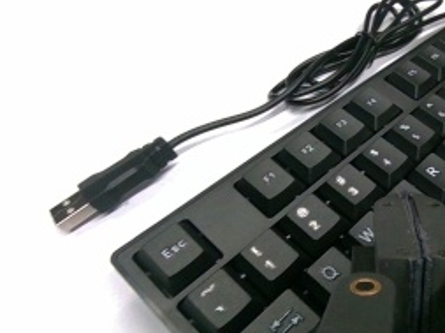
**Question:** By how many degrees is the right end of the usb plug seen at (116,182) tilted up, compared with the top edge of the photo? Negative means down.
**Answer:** 35

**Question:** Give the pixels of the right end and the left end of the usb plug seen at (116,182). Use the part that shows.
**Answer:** (169,146) and (56,224)

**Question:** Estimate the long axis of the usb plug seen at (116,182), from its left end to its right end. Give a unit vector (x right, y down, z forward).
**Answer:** [0.76, -0.62, 0.19]

